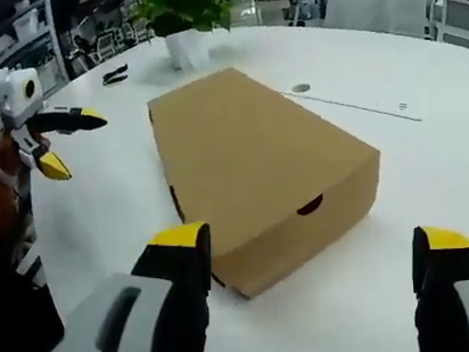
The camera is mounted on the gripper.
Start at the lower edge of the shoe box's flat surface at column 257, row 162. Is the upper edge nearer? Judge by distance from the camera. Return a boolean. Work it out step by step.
Normal (right, down, forward): (-0.27, -0.69, -0.67)
Result: False
